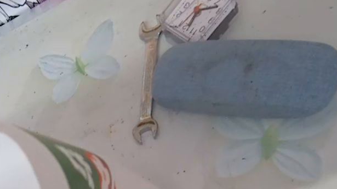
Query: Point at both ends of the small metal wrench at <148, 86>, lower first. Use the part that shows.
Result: <144, 144> and <153, 21>
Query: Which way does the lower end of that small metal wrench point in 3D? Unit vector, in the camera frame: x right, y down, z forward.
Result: [-0.01, 0.79, -0.62]
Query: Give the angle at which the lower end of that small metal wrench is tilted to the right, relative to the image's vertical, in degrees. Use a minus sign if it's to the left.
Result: -4
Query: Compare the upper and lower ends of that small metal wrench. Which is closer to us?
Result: the lower end
